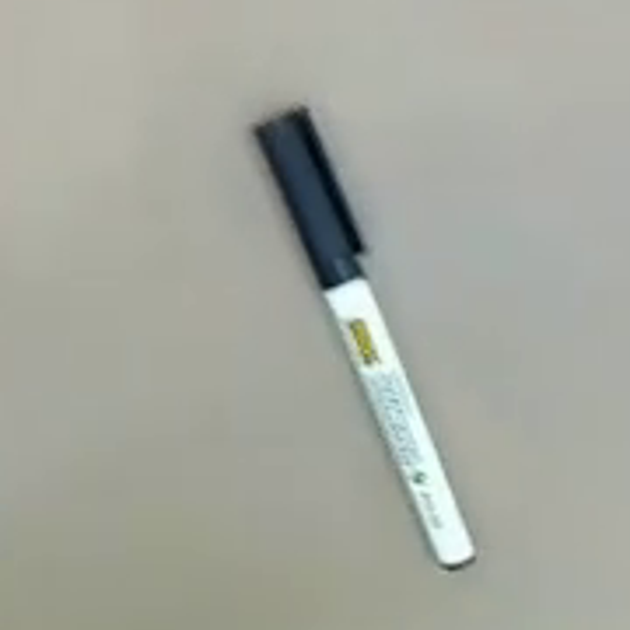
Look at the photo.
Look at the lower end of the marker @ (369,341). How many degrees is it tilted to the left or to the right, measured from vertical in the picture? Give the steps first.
Ends: lower (458,568); upper (275,117)
Result: 22° to the right

